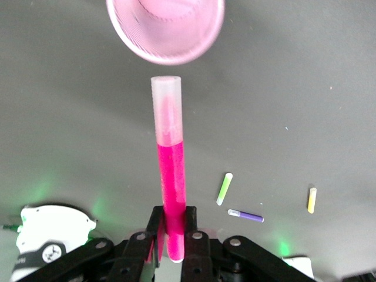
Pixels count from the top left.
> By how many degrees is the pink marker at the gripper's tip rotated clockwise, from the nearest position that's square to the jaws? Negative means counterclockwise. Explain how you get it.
Ends: lower (178, 262); upper (166, 76)
Axis, upper to lower (right, down, forward): x=0.04, y=0.93, z=0.36
Fingers: x=0.01, y=-0.08, z=1.00
Result: -1
